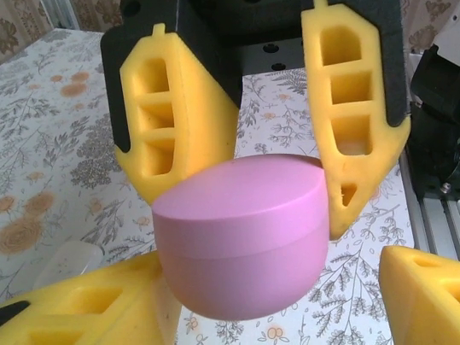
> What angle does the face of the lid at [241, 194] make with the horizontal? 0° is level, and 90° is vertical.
31 degrees
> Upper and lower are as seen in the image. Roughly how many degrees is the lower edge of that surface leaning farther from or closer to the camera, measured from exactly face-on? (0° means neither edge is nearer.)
closer by 69 degrees
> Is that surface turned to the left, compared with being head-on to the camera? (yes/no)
yes
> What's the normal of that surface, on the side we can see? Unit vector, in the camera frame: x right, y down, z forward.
[-0.17, -0.94, -0.29]
